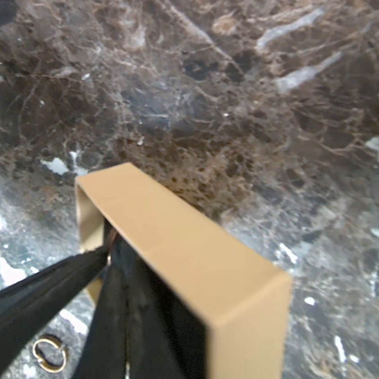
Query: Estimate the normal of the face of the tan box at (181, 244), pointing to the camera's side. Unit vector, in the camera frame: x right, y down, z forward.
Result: (0.01, -0.90, -0.43)
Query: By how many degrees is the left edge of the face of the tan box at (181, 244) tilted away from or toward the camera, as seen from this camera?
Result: Toward the camera by 2 degrees
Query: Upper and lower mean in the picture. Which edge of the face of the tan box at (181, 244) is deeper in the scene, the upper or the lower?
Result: The upper edge
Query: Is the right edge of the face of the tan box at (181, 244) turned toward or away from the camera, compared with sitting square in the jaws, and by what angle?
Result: Toward the camera by 3 degrees
